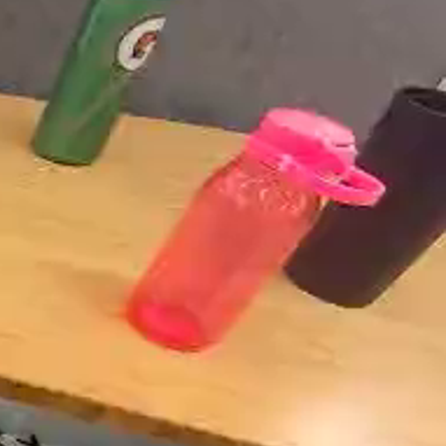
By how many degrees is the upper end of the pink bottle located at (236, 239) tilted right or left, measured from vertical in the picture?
38 degrees right
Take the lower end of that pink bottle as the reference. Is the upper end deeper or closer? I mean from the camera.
closer
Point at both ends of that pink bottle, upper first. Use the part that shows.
(329, 119) and (154, 340)
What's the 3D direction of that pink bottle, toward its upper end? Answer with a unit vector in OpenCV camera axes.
[0.46, -0.80, -0.39]
